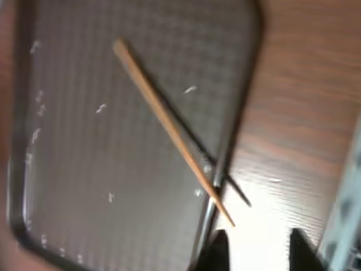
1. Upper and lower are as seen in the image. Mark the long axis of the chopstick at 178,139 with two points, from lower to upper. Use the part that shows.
233,227 and 116,40
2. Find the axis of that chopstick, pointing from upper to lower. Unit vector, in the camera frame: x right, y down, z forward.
x=0.51, y=0.84, z=-0.18
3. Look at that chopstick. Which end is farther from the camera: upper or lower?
the upper end
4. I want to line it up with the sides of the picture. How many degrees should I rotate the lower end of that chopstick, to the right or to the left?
turn it to the left by 32 degrees
